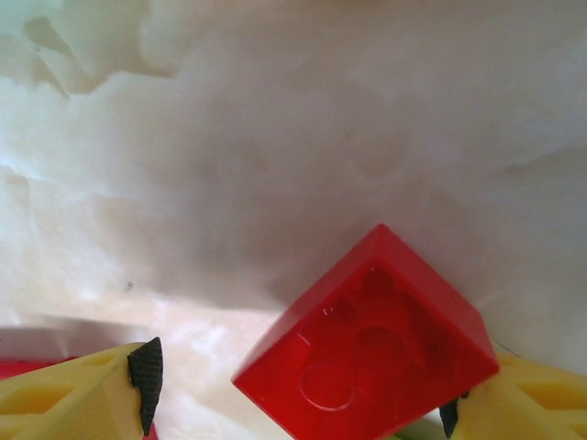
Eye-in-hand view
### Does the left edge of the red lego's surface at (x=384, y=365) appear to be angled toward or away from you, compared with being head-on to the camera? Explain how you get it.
Normal (right, down, forward): x=-0.33, y=0.24, z=-0.91
Result: away

